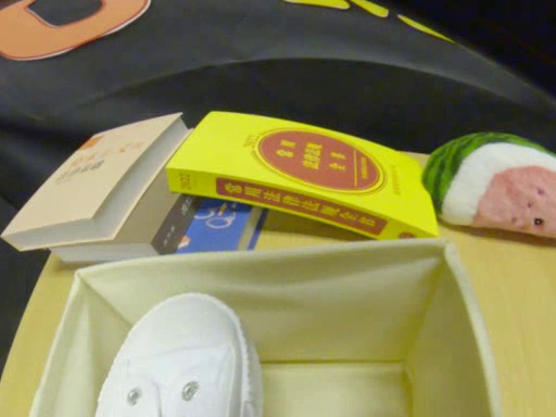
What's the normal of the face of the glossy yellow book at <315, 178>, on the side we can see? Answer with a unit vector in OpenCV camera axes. (0.15, -0.69, -0.71)
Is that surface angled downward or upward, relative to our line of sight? up
